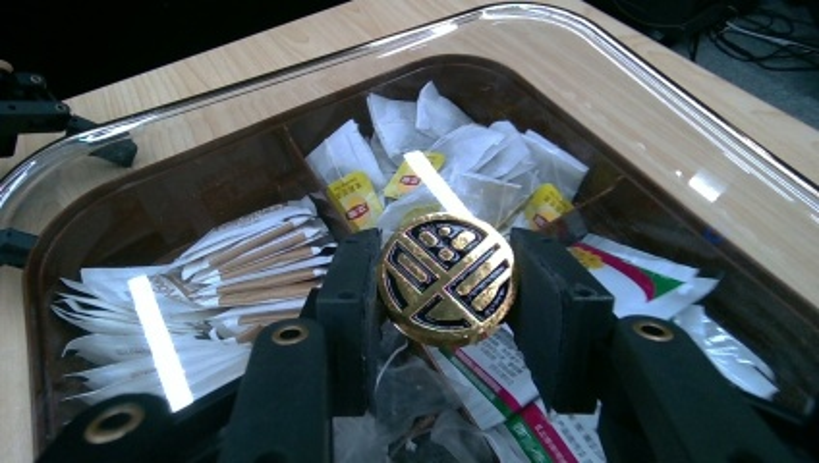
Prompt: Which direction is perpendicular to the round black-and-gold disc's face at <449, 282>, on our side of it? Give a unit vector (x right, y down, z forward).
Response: [-0.04, -0.54, -0.84]

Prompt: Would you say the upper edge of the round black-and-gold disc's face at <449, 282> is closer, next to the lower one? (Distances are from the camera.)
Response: No

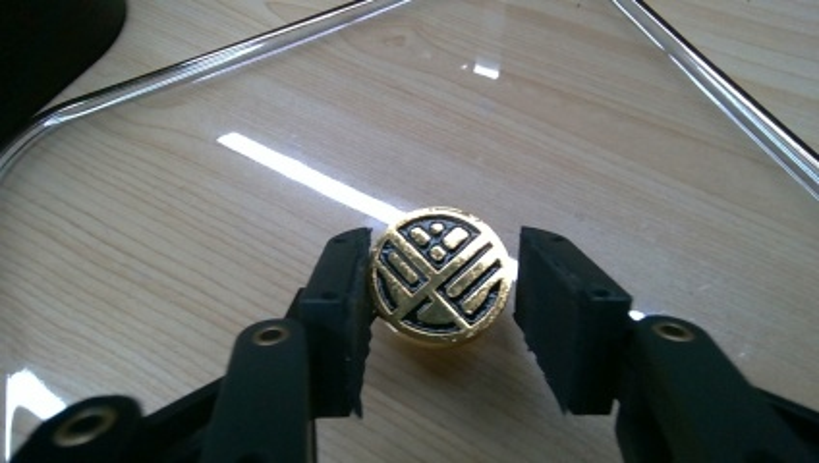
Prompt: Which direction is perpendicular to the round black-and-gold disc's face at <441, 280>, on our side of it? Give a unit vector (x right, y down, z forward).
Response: [-0.09, -0.38, -0.92]

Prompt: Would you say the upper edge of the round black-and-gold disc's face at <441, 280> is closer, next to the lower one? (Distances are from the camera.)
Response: No

